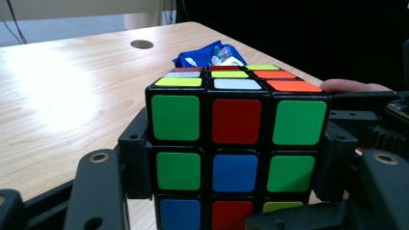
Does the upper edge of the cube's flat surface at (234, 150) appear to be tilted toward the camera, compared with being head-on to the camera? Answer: Yes.
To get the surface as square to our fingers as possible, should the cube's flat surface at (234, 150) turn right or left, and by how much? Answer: Turn it right by 3°.
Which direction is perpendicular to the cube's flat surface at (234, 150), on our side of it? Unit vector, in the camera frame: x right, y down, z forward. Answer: [-0.05, 0.29, -0.96]
